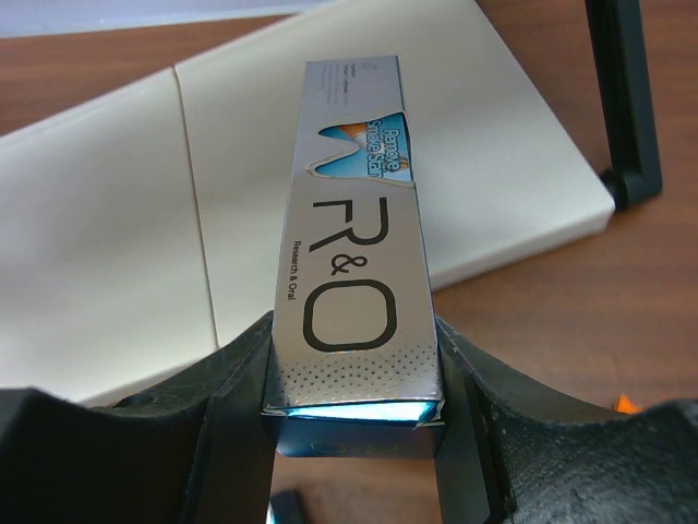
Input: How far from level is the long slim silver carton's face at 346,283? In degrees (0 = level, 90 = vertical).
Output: 18 degrees
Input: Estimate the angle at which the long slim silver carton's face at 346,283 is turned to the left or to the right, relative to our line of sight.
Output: left by 6 degrees
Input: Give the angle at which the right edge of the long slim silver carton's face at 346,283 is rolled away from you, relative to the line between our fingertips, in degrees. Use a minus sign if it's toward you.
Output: -4
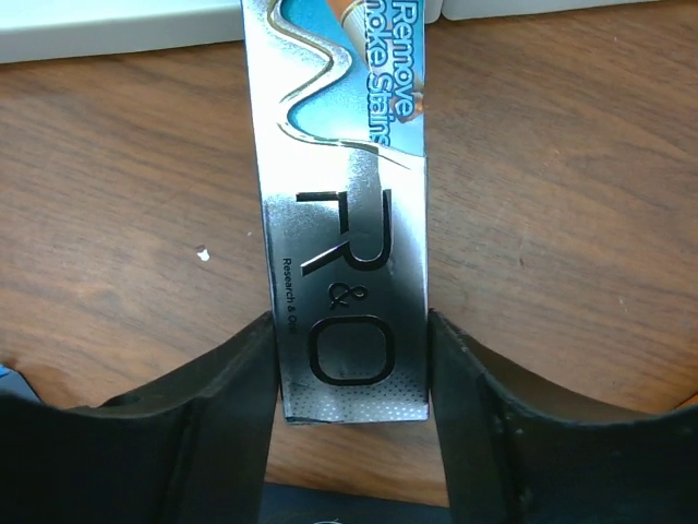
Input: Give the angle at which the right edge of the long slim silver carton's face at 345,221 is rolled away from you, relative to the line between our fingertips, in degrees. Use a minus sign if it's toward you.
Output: 1
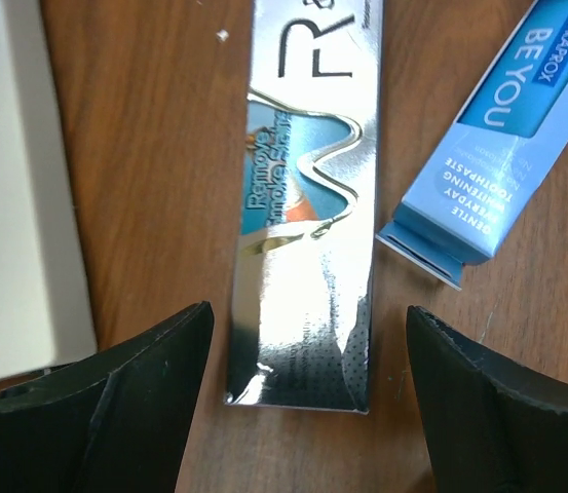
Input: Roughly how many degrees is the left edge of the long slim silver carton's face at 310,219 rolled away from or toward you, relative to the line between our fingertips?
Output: away by 5 degrees
